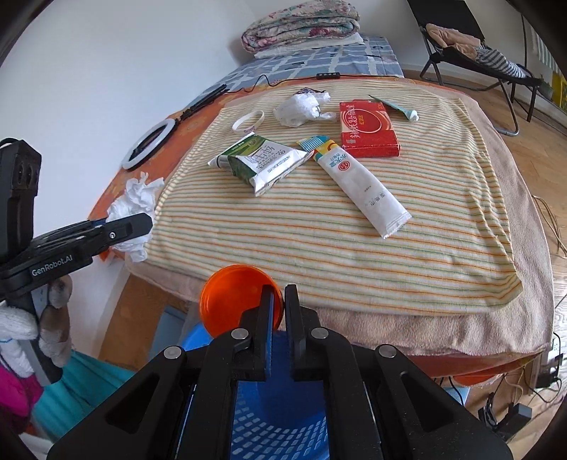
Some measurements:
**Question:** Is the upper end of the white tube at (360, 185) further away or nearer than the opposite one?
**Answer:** Further away

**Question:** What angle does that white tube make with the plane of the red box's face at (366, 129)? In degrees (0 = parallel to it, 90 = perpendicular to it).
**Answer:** 0 deg

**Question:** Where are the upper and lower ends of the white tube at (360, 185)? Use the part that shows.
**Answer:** (319, 144) and (398, 229)

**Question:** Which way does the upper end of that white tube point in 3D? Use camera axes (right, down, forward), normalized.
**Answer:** (-0.38, -0.73, 0.57)

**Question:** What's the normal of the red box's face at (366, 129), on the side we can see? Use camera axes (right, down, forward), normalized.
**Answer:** (-0.29, -0.49, -0.82)

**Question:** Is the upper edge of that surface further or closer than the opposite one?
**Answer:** Further

